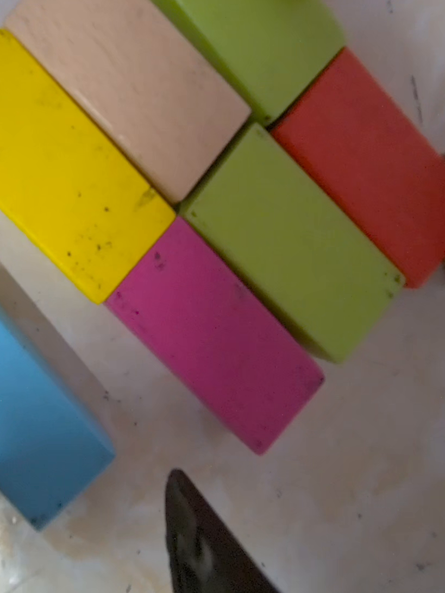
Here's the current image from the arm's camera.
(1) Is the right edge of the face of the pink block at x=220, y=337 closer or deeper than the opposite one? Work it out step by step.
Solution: Normal (right, down, forward): (0.49, 0.08, -0.87)
Result: deeper
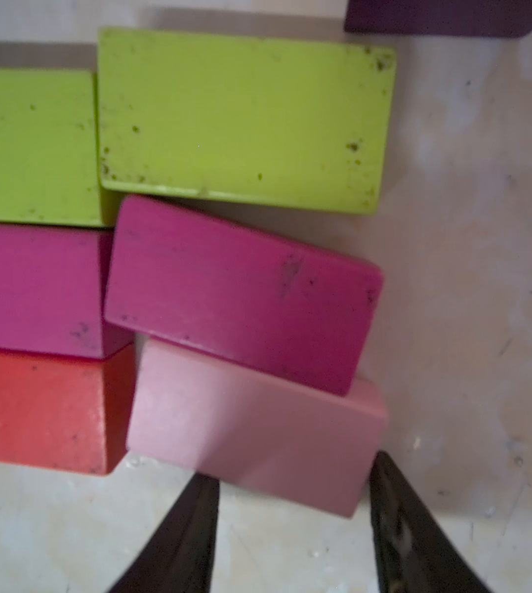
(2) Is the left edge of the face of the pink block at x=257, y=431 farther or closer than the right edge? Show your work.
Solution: Normal (right, down, forward): (-0.11, 0.23, -0.97)
Result: farther
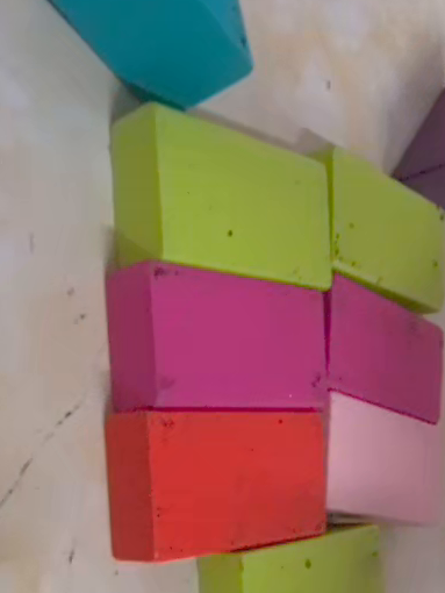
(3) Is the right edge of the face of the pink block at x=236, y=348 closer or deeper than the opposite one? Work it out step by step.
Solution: Normal (right, down, forward): (0.72, -0.17, -0.67)
Result: deeper
